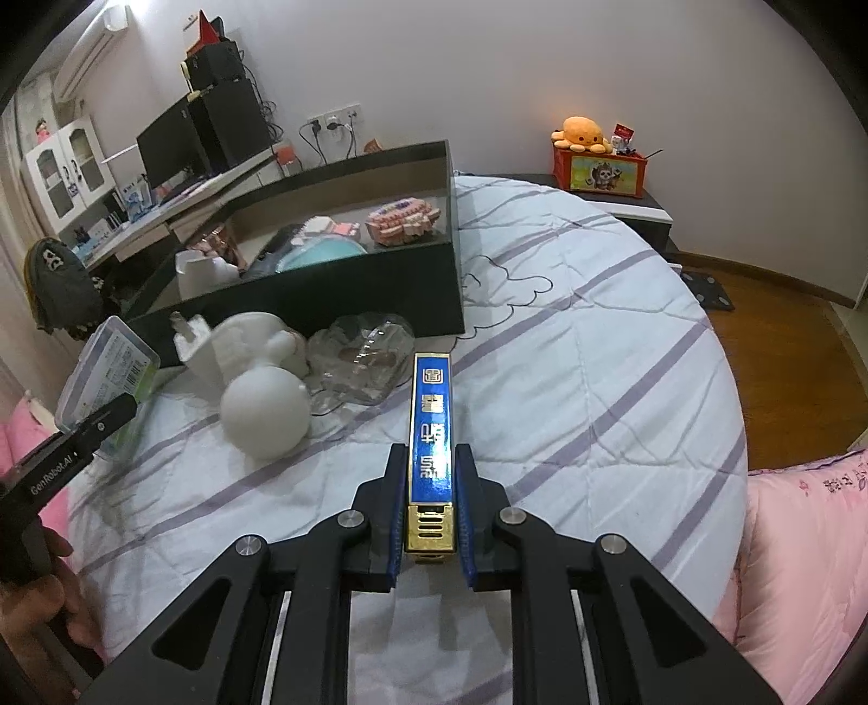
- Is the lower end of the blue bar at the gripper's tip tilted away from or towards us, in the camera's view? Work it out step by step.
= Ends: lower (433, 559); upper (428, 353)
Axis, upper to lower (right, down, forward): [0.03, 0.76, -0.64]
Result: towards us
